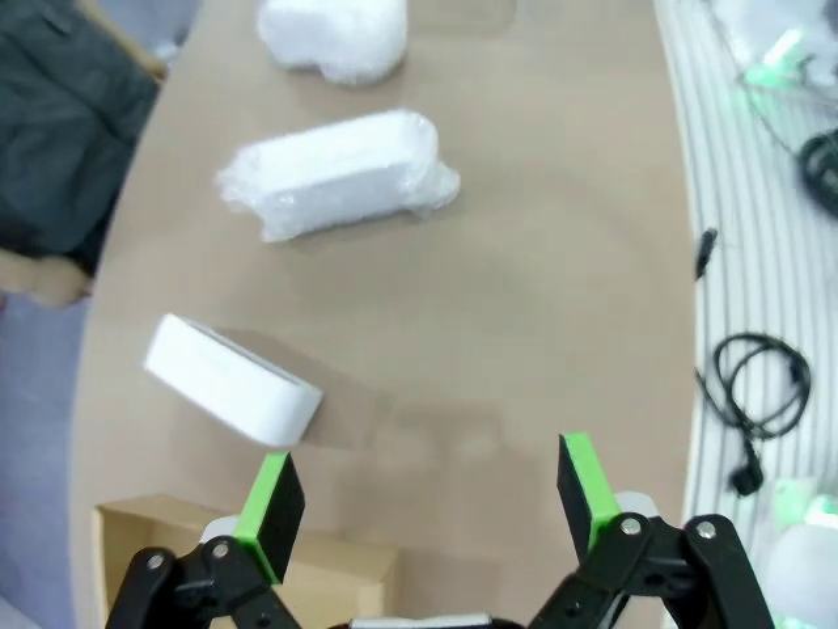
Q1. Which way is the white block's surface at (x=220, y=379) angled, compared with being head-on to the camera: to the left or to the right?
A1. to the left

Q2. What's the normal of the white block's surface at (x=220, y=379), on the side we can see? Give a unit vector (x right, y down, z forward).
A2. [-0.10, -0.24, -0.97]

